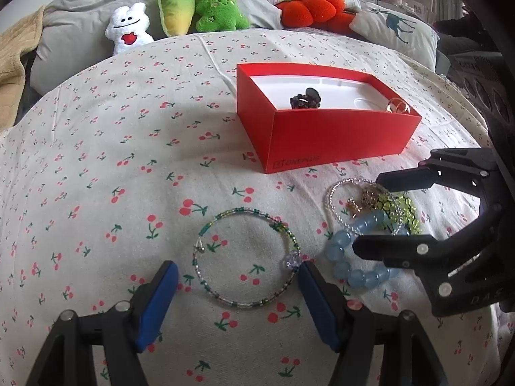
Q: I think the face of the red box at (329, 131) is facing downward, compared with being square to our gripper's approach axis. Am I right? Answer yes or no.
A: yes
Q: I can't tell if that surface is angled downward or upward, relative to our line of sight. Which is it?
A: down
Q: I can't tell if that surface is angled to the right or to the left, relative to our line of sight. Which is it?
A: right
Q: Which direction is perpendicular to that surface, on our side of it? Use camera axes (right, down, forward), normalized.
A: (0.30, 0.77, -0.56)
